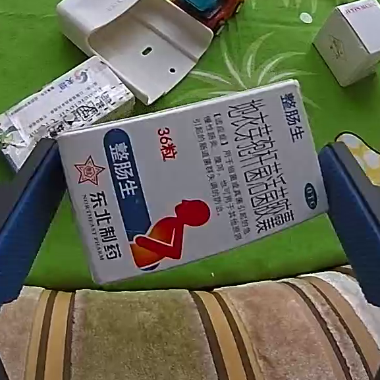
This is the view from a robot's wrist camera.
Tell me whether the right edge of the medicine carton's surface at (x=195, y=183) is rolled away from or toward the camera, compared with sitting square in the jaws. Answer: away
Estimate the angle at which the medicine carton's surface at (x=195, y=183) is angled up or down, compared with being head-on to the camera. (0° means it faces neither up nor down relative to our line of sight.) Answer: down by 3 deg
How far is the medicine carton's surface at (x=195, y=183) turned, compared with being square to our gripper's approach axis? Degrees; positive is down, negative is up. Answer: -34
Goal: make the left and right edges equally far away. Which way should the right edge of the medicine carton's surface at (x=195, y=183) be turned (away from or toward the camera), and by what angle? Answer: turn it toward the camera by 13 deg
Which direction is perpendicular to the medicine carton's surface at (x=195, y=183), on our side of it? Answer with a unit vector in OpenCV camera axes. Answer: [0.21, 0.06, -0.98]
